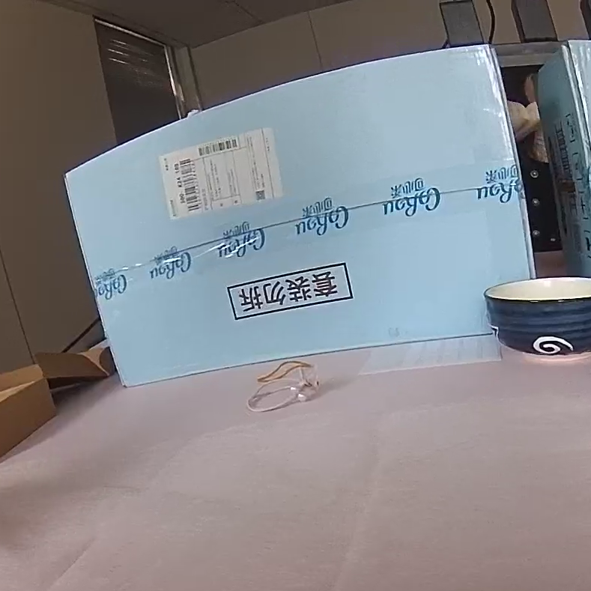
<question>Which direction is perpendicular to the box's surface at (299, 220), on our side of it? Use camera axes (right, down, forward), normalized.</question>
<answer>(-0.32, 0.19, -0.93)</answer>
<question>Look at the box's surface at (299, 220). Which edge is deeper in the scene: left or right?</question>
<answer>Left.</answer>
